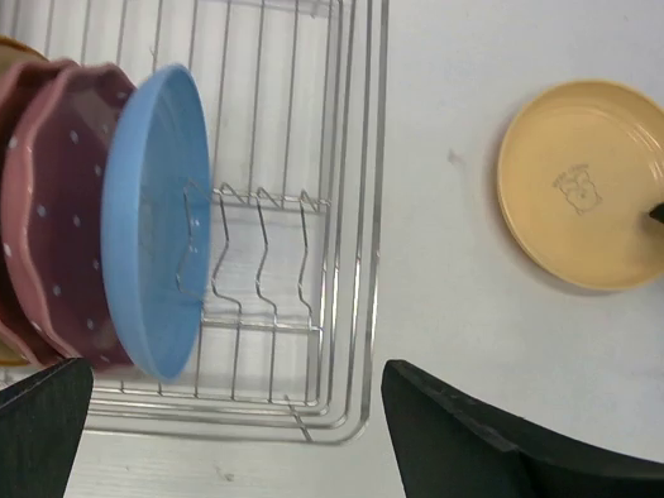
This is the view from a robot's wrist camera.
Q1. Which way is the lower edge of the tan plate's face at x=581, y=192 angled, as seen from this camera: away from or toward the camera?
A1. toward

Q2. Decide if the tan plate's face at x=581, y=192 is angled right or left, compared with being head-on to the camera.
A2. right

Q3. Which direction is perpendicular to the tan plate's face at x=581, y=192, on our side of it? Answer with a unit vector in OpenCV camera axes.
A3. x=0.23, y=-0.21, z=-0.95

